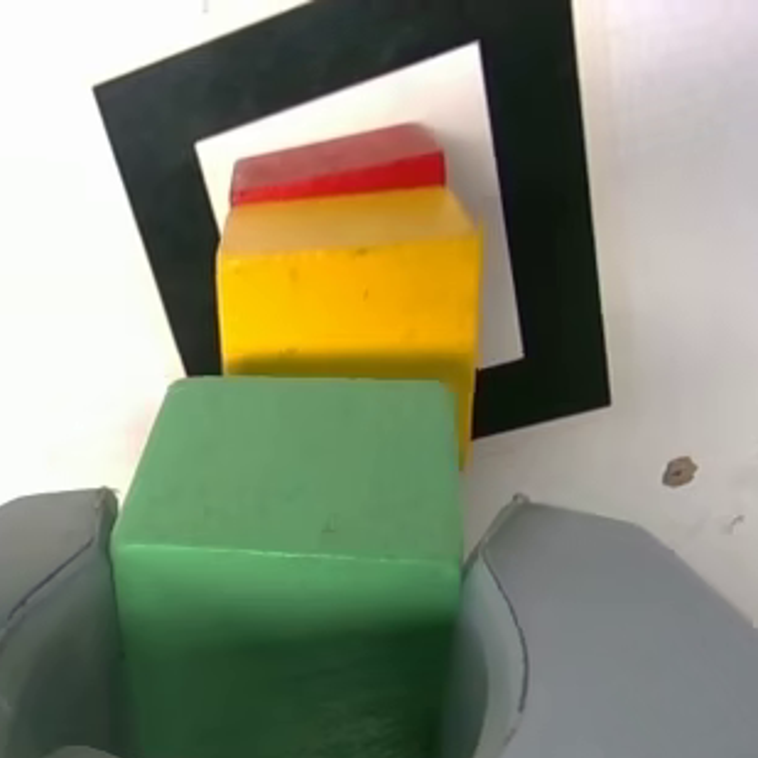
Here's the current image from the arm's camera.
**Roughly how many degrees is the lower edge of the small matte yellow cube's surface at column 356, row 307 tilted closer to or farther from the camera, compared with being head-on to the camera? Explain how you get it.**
Normal (right, down, forward): (0.04, 0.23, -0.97)
Result: 9 deg farther

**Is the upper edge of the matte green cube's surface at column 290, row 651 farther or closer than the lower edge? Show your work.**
Normal (right, down, forward): (-0.01, 0.31, -0.95)
Result: Closer

